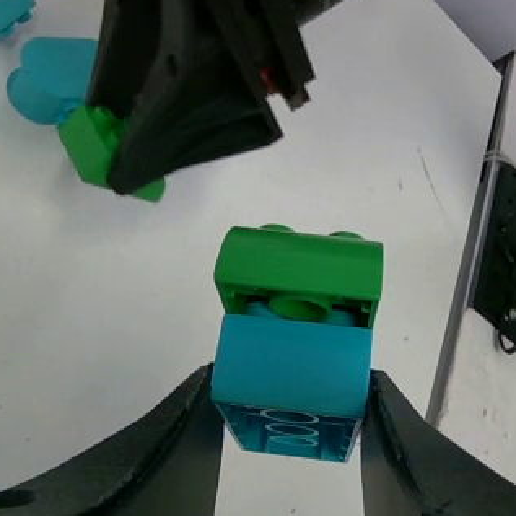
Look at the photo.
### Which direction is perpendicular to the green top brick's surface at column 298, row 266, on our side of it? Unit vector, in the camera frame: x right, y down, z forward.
[-0.04, -0.51, -0.86]

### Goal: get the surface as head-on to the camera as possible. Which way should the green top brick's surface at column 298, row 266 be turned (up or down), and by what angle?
turn it 30° down

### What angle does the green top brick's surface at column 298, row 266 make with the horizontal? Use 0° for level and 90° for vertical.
36°

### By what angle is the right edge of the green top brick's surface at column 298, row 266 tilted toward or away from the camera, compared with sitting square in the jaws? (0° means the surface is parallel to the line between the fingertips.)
2° away from the camera

